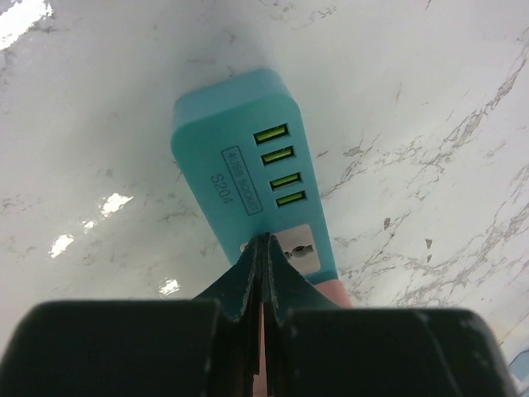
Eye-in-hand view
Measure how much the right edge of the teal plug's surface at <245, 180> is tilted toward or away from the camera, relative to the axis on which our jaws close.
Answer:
Away by 15 degrees
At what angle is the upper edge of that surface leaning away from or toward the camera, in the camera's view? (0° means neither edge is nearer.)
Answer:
Toward by 30 degrees
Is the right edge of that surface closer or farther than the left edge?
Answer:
Farther
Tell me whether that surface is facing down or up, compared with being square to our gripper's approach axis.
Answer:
Up
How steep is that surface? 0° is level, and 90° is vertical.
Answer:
9 degrees
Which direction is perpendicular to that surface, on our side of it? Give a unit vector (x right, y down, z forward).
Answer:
x=0.25, y=0.53, z=-0.81
